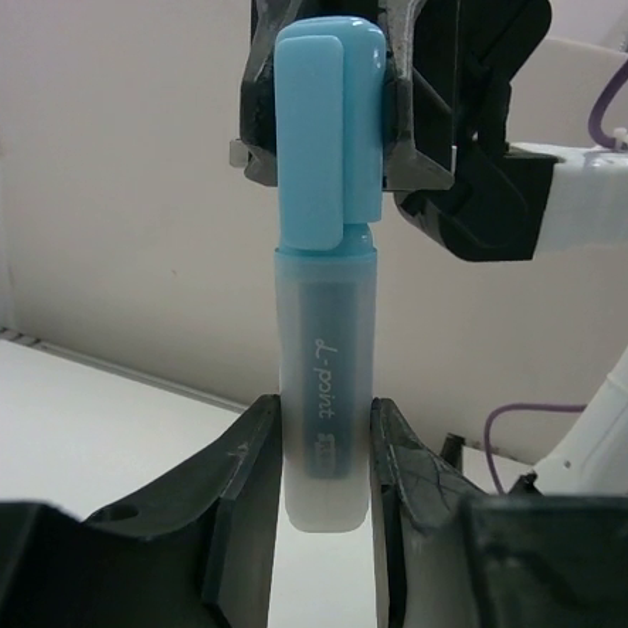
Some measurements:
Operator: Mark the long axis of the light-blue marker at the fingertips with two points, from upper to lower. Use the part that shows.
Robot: (334, 17) and (322, 530)
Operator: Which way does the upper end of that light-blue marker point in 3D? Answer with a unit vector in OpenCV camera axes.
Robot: [0.02, -0.94, -0.33]
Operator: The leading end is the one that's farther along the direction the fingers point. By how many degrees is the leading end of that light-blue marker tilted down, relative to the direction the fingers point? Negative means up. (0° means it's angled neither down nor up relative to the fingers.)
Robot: -62
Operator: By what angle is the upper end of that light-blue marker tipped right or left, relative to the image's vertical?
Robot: right by 1°
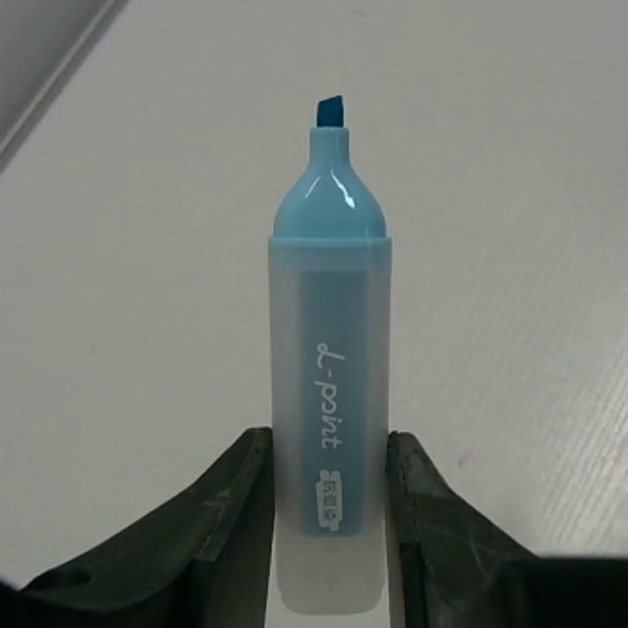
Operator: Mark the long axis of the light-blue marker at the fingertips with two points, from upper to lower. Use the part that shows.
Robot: (330, 97) and (327, 611)
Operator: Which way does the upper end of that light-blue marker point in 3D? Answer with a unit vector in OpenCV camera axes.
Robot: [0.00, -0.98, -0.18]
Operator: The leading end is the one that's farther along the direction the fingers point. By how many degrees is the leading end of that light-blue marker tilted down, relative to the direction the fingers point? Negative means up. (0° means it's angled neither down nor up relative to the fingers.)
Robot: -54
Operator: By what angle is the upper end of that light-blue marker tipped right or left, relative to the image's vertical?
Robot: 0°
